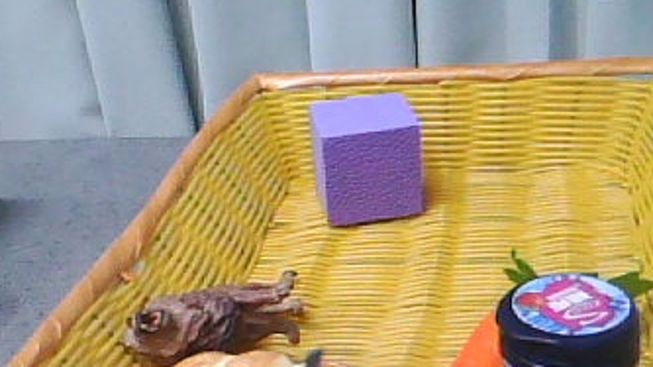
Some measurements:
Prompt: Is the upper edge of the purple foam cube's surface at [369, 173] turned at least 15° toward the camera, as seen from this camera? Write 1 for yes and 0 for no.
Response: 1

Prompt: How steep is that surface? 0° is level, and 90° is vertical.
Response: 86°

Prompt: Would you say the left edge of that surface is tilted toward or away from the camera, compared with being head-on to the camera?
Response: toward the camera

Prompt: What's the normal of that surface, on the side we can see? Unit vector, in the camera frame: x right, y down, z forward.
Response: (0.15, 0.43, -0.89)

